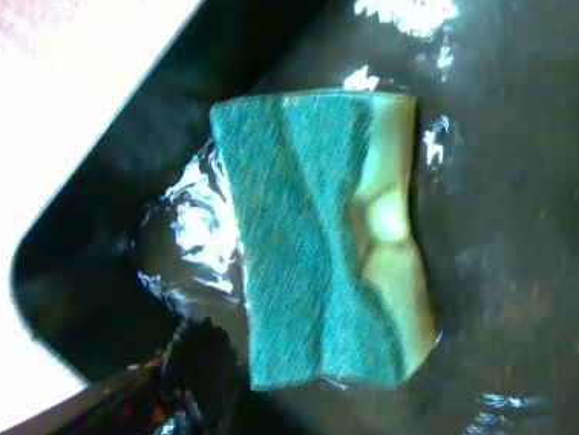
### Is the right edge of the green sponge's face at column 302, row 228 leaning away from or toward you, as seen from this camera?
Toward.

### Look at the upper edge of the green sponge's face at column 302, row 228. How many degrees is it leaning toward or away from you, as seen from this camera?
Toward by 18 deg.

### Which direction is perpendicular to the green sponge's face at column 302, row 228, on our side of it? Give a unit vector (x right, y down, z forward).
(-0.37, 0.27, -0.89)

